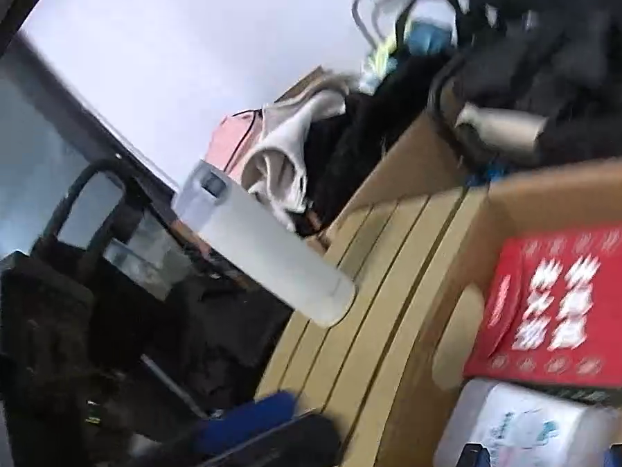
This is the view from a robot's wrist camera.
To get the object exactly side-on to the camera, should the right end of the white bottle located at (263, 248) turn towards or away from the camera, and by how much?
turn it towards the camera by 17 degrees

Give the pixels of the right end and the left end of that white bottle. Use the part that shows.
(344, 314) and (186, 179)

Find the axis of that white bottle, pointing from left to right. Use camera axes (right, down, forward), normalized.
x=0.70, y=0.63, z=0.34

